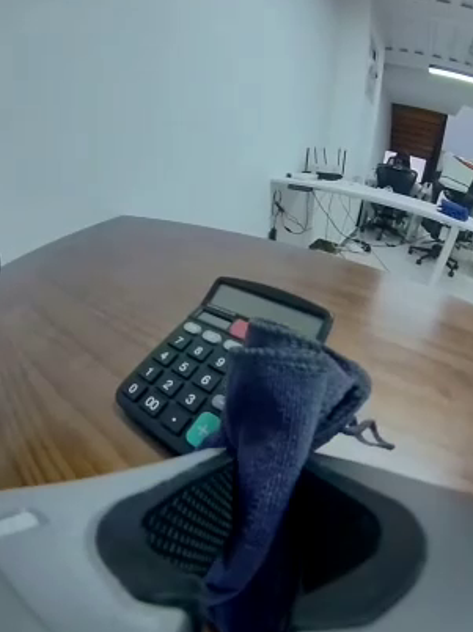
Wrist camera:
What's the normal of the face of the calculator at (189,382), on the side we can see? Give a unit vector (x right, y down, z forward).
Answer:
(-0.13, -0.71, -0.69)
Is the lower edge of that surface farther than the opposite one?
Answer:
No.
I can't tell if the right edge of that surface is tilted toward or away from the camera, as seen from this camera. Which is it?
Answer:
Toward.
